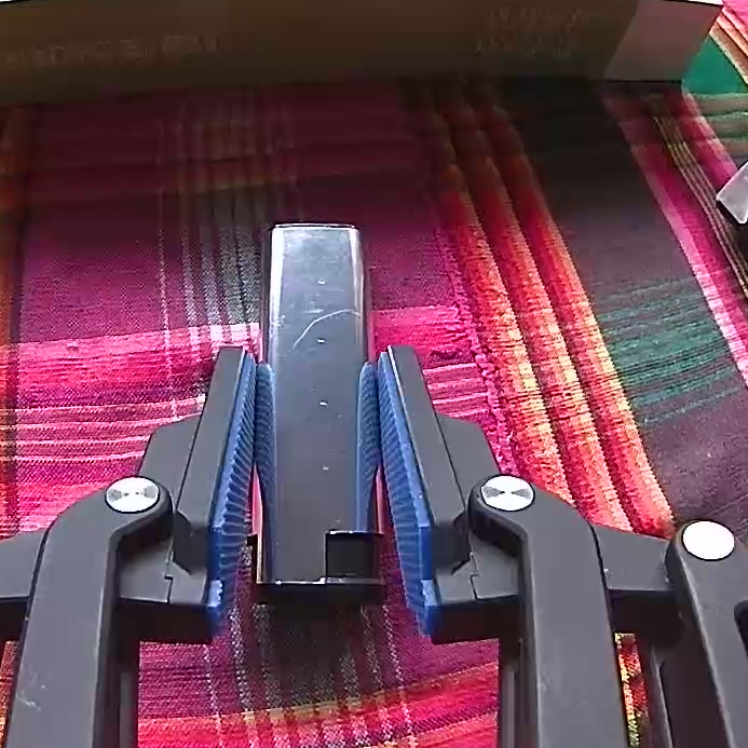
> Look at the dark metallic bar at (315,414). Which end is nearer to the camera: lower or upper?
Lower.
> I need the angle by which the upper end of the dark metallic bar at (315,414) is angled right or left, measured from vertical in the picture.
1 degree left.
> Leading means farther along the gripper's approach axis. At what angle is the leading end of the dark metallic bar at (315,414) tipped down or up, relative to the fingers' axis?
34 degrees up.
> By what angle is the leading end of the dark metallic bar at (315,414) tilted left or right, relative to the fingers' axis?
0 degrees.
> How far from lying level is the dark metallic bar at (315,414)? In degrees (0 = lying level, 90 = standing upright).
2 degrees.
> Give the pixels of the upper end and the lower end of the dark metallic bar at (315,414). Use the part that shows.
(312,224) and (317,602)
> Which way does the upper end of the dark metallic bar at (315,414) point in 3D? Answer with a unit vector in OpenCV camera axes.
x=-0.06, y=-0.90, z=0.43
